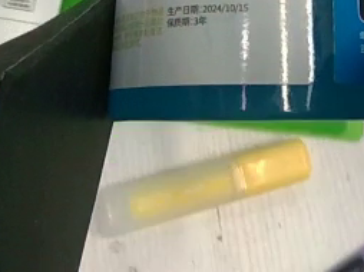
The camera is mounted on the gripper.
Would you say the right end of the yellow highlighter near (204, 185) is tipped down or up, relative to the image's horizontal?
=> up
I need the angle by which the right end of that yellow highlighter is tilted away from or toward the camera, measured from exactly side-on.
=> away by 1°
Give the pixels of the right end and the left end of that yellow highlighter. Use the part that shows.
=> (309, 157) and (92, 216)
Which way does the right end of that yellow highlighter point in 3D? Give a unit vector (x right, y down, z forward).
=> (0.98, -0.22, -0.01)
